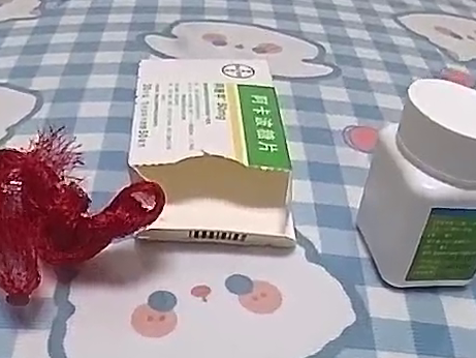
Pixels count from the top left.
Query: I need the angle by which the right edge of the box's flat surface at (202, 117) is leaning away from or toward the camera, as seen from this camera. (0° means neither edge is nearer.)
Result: 2° away.
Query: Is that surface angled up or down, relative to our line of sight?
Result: Up.
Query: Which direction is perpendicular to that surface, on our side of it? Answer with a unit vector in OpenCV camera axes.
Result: [0.06, -0.80, -0.60]
